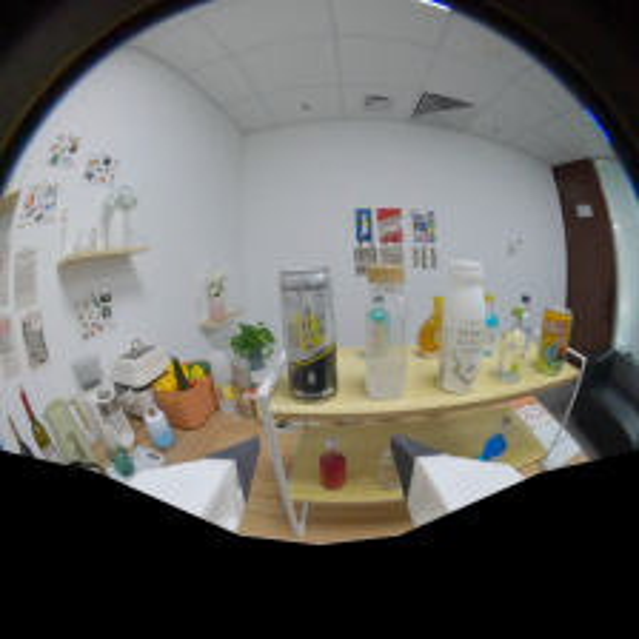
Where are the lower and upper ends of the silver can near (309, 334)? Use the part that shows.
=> (314, 401) and (303, 268)
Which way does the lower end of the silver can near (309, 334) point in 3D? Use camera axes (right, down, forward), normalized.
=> [0.07, 0.96, 0.26]
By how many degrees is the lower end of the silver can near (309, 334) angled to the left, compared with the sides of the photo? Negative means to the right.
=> -5
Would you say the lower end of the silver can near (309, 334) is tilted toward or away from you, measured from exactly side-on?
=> Away from me
